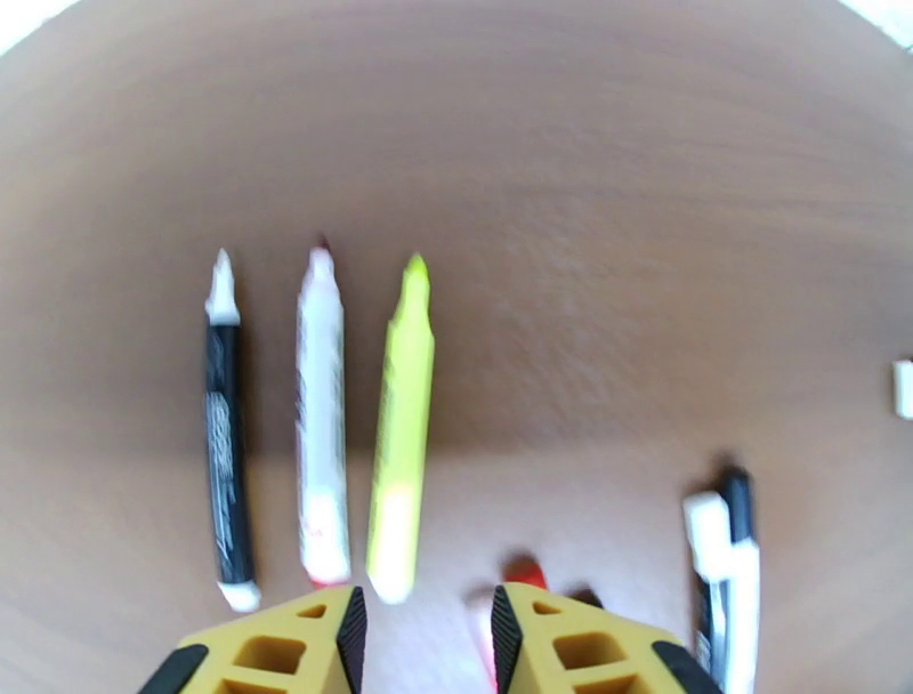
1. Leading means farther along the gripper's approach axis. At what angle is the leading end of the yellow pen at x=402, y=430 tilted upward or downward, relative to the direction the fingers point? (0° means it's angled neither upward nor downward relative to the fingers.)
56° up
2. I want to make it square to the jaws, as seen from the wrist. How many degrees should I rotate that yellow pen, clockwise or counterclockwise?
turn it 5° CCW
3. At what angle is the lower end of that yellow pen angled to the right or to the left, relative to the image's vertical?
4° left
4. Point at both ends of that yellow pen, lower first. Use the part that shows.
x=390, y=603 and x=417, y=255
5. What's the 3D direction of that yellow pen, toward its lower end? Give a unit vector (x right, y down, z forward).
(-0.07, 0.99, -0.14)
